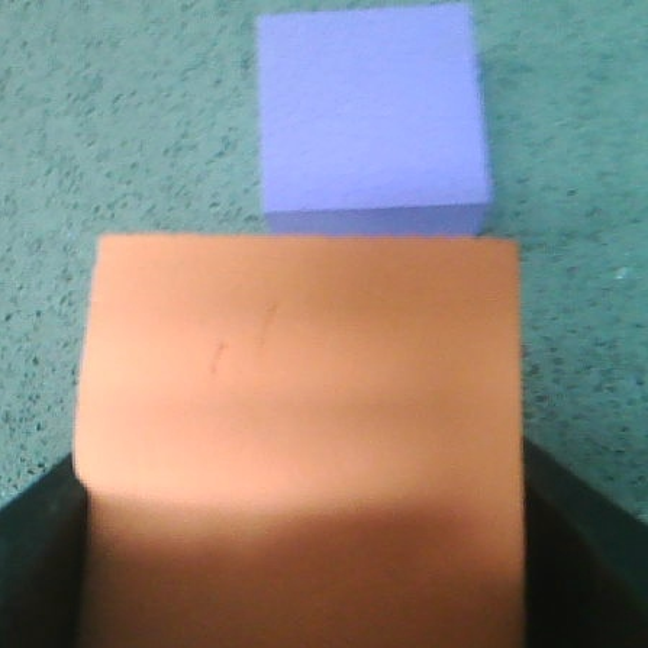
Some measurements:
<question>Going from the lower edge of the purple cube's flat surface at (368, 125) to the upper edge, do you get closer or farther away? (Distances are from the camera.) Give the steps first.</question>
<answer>Normal (right, down, forward): [-0.06, -0.25, -0.97]
Result: farther away</answer>
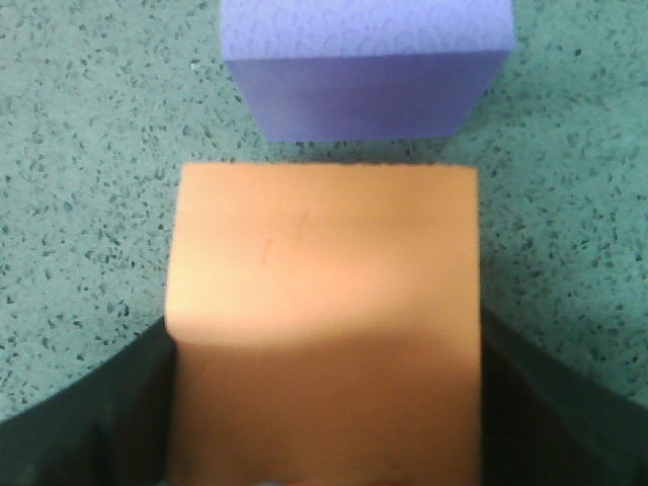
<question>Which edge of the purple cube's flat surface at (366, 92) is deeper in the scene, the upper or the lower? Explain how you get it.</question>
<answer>Normal (right, down, forward): [0.00, 0.99, -0.10]
Result: lower</answer>
